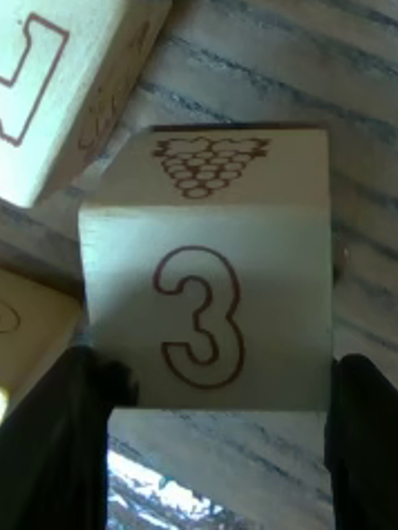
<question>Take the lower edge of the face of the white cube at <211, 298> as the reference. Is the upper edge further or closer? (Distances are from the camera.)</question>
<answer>closer</answer>
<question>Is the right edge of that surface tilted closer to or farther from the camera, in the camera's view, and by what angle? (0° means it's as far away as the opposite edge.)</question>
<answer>closer to the camera by 5°</answer>
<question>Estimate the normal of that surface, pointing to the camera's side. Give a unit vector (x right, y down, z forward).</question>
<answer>[-0.09, 0.32, -0.94]</answer>
